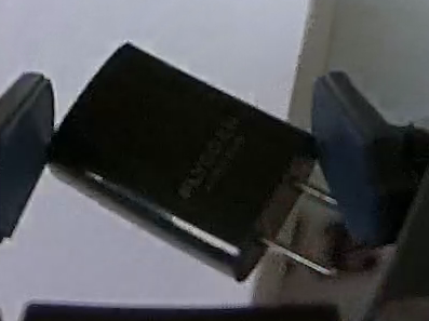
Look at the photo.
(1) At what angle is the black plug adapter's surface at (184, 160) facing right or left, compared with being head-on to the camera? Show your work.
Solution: Normal (right, down, forward): [-0.01, -0.36, -0.93]
Result: 2 degrees left
